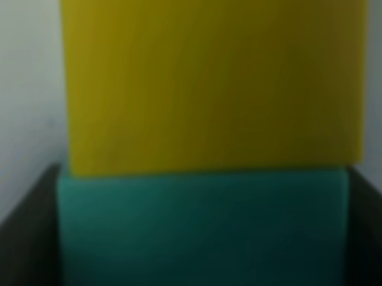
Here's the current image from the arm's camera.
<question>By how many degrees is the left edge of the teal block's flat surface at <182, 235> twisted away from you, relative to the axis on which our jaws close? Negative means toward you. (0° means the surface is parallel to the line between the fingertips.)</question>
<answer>2</answer>
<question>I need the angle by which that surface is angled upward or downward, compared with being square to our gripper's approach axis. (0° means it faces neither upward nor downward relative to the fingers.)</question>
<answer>12 degrees up</answer>
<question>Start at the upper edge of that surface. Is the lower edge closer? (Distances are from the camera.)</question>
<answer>No</answer>
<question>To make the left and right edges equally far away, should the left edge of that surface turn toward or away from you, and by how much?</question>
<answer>Turn it 2 degrees away from me</answer>
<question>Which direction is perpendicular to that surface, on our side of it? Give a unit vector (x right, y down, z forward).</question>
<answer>x=0.04, y=0.36, z=-0.93</answer>
